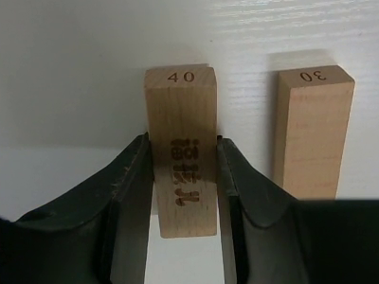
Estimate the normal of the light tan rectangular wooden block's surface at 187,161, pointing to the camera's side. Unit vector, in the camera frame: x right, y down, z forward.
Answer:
(0.02, 0.56, -0.83)
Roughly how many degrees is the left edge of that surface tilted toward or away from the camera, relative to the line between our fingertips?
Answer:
2° toward the camera.
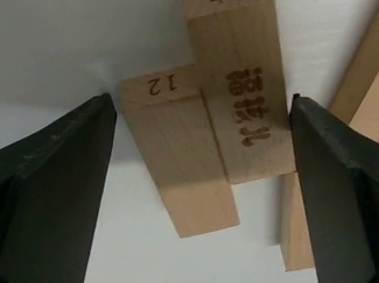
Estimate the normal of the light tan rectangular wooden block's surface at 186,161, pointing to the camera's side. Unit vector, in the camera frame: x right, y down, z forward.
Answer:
(0.09, 0.73, -0.67)
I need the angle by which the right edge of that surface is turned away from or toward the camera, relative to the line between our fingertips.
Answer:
8° away from the camera.
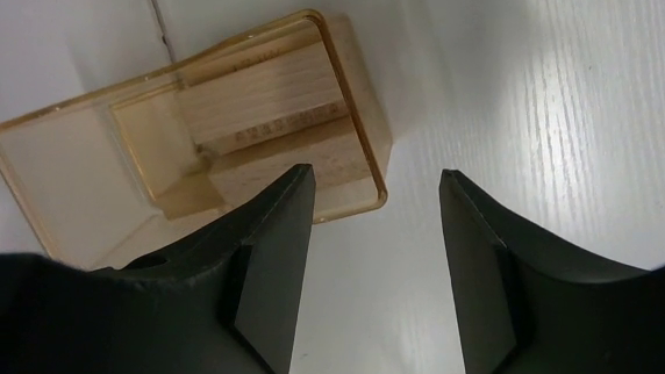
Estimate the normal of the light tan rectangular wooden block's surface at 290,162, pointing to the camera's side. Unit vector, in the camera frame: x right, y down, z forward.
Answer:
(-0.21, 0.50, -0.84)
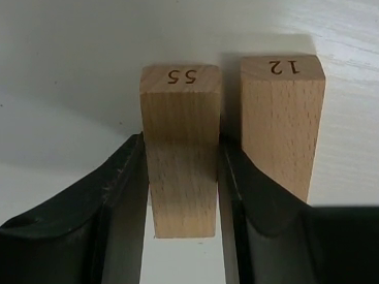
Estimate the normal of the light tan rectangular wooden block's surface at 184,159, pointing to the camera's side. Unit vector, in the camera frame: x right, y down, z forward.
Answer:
(-0.02, 0.66, -0.75)
